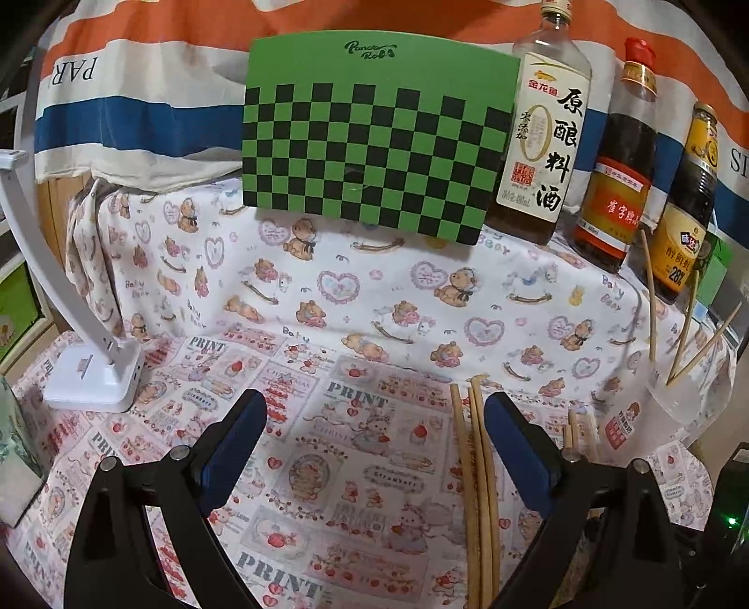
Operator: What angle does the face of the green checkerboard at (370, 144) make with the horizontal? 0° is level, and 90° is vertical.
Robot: 86°
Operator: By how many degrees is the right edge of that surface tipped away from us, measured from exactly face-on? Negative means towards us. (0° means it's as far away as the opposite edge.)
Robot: -12
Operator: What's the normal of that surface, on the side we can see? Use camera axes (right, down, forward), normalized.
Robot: (-0.19, 0.57, -0.80)
